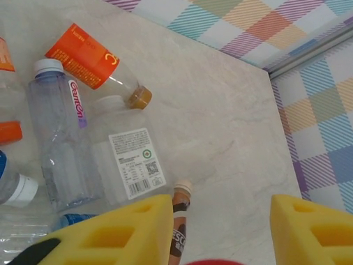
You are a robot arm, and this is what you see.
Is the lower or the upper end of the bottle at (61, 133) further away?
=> Upper
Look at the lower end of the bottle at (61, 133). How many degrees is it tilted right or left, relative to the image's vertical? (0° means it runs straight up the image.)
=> 11 degrees right
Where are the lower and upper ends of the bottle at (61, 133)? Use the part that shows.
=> (76, 206) and (46, 59)
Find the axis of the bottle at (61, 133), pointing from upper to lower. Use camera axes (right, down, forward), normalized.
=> x=0.26, y=0.96, z=-0.09
